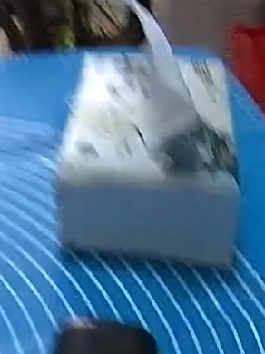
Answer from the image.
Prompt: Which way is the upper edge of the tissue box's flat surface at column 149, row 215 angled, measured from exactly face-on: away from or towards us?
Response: towards us

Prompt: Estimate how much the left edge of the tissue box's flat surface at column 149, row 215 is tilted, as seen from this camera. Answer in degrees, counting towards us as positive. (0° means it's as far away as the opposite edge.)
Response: -4

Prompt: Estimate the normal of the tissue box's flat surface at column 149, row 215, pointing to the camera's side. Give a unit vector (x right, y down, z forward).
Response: [-0.07, 0.54, -0.84]

